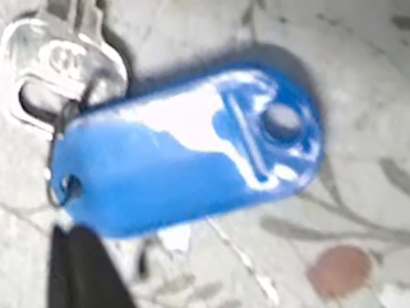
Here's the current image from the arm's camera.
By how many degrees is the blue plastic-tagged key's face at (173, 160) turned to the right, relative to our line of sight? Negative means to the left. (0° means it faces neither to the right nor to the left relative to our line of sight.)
-13
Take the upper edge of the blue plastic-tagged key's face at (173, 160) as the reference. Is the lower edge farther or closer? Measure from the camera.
farther
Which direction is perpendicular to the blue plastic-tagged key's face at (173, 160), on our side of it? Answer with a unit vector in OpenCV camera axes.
x=-0.18, y=0.33, z=-0.93
